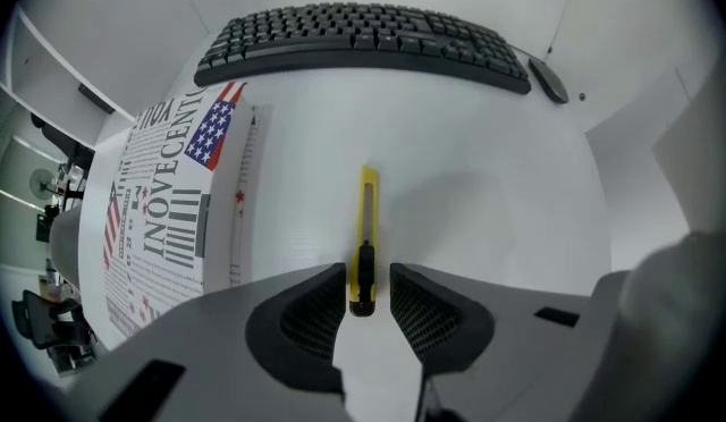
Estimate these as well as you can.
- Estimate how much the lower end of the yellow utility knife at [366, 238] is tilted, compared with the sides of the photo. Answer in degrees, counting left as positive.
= 4
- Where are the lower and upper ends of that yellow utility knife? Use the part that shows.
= [360, 316] and [371, 166]
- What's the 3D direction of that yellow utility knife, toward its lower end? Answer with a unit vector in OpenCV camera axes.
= (-0.08, 0.97, -0.25)
